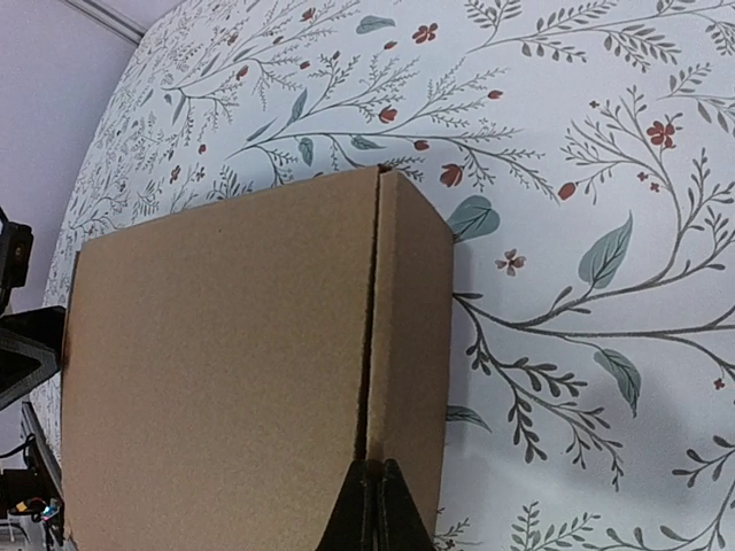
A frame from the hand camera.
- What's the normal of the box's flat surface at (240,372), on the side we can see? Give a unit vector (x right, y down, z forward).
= [-0.46, -0.24, -0.85]
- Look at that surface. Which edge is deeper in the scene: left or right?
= The left edge
